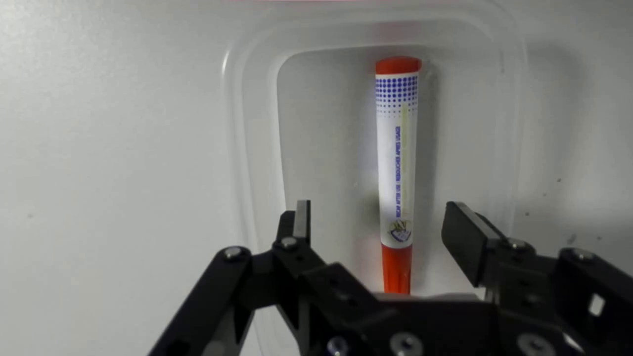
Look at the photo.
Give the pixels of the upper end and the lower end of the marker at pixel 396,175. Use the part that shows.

395,56 and 396,293

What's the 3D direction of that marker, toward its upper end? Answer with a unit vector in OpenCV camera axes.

x=-0.09, y=-0.92, z=-0.39

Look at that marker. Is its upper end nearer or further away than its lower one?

nearer

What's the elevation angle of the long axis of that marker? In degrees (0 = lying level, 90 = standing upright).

5°

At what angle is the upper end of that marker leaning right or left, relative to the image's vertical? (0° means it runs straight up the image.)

0°

